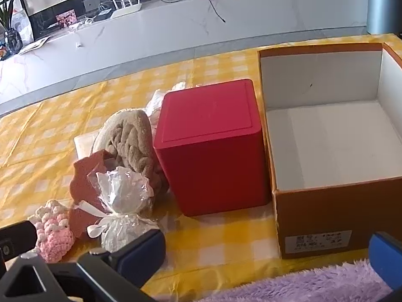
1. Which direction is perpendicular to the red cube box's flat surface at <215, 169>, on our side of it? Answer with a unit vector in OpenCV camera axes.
[-0.03, 0.64, -0.77]
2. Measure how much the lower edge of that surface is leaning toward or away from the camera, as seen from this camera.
away by 43°
